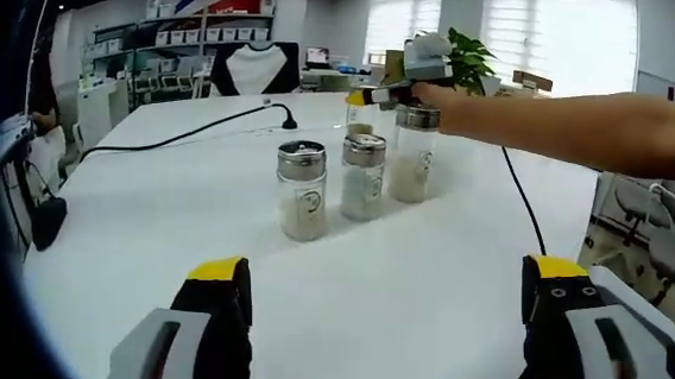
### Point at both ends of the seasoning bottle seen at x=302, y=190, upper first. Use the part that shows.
x=305, y=141 and x=302, y=240

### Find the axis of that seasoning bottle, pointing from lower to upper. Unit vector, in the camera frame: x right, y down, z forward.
(0.09, -0.92, -0.39)

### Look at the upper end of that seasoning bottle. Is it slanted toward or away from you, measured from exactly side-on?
toward me

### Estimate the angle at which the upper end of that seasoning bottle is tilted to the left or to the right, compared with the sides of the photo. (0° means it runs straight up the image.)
2° to the right

